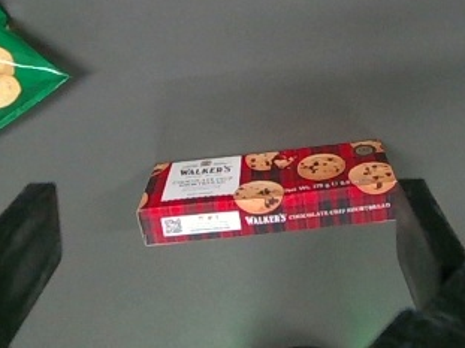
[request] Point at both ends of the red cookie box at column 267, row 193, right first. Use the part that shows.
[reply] column 395, row 177 and column 137, row 208
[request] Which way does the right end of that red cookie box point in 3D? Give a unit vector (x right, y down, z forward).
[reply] [0.99, -0.11, -0.09]
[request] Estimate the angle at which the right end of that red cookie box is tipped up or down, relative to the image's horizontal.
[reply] 7° up.
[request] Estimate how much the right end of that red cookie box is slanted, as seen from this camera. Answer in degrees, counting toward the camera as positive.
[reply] 2
